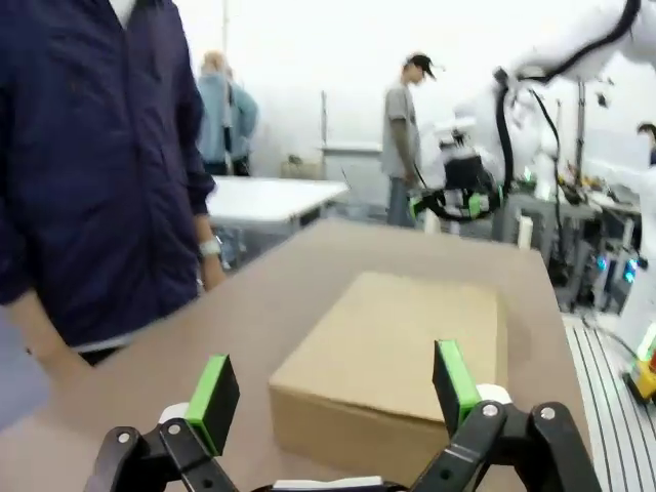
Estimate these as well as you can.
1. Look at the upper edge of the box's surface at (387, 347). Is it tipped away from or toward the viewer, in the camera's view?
Away from the viewer.
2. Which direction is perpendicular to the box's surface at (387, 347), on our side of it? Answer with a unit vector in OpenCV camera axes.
x=-0.01, y=-0.94, z=-0.35
